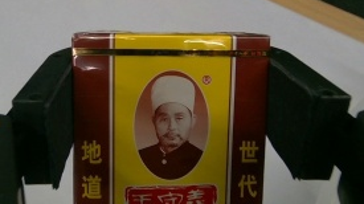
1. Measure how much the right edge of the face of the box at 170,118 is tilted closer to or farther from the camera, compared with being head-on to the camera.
7° farther from the camera
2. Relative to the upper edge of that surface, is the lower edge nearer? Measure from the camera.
No
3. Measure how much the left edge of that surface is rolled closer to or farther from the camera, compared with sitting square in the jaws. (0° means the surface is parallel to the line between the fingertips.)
1° closer to the camera
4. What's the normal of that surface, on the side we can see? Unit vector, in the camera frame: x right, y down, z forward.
(0.16, 0.25, -0.96)
